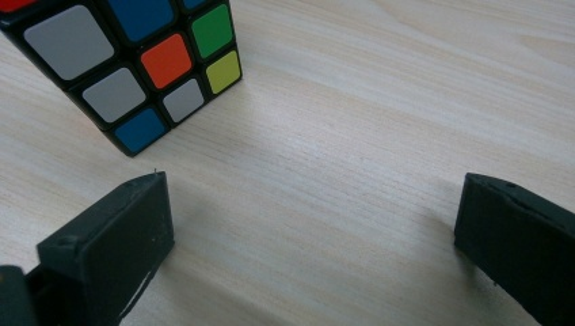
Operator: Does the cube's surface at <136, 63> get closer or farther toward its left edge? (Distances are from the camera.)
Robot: Closer
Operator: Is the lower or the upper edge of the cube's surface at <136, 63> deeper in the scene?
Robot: The lower edge
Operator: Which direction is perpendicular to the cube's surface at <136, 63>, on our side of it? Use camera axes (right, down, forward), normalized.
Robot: (0.73, 0.60, -0.33)
